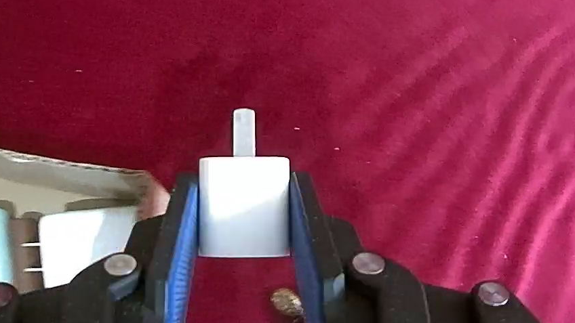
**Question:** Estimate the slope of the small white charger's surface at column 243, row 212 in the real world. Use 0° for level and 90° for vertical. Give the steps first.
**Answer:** Normal (right, down, forward): [0.16, 0.04, -0.99]
Up: [0.07, -0.23, -0.97]
Result: 16 deg

